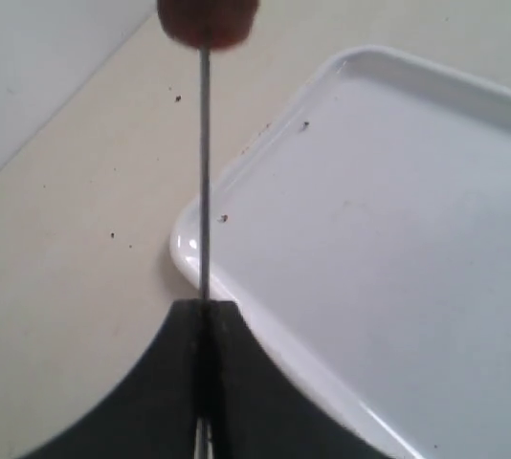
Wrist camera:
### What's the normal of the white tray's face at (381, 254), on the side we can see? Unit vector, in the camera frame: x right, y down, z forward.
(-0.28, -0.46, -0.84)

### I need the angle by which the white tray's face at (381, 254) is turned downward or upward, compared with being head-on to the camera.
25° up

